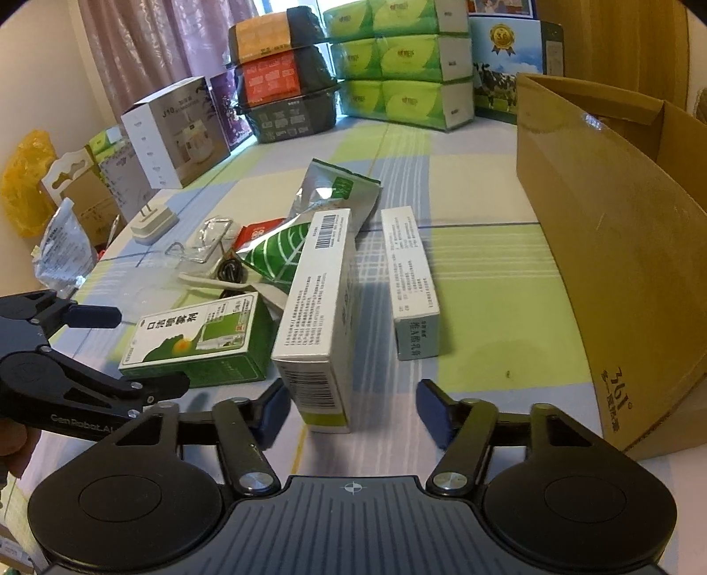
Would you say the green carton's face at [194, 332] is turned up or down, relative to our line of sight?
up

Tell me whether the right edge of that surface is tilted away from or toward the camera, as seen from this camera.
toward

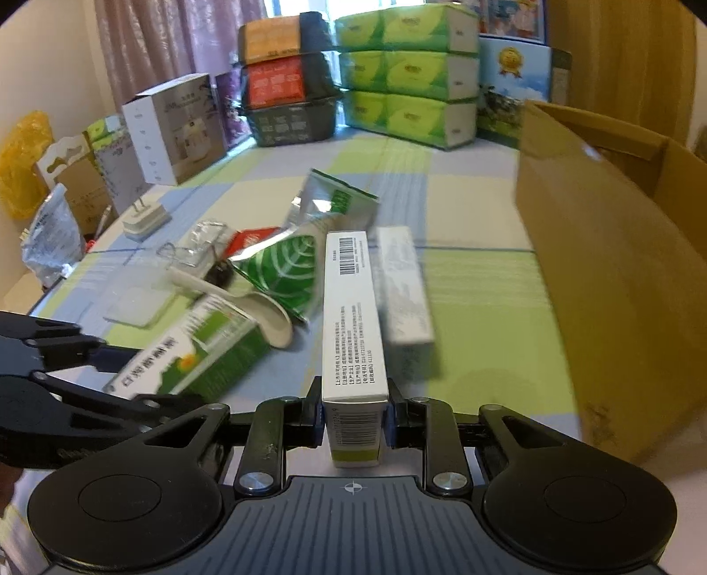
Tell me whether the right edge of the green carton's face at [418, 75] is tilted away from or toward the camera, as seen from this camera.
toward

